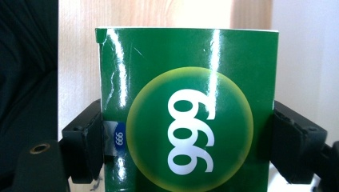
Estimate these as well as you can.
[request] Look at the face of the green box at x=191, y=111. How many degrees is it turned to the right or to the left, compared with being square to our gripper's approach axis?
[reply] right by 1°
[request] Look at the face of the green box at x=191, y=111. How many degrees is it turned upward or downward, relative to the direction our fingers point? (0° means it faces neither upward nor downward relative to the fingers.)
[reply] up by 11°
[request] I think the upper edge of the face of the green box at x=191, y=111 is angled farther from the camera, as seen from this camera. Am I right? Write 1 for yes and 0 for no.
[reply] 0
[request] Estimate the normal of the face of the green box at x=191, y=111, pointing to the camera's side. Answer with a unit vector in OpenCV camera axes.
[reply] x=0.03, y=0.13, z=-0.99
